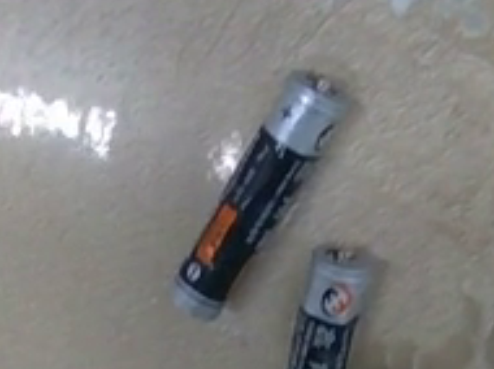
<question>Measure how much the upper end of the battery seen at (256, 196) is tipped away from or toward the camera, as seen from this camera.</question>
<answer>22° toward the camera.</answer>
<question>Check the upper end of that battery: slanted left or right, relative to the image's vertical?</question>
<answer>Right.</answer>
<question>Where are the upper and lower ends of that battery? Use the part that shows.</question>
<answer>(329, 79) and (185, 310)</answer>
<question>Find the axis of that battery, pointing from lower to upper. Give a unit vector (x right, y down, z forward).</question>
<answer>x=0.49, y=-0.79, z=-0.36</answer>
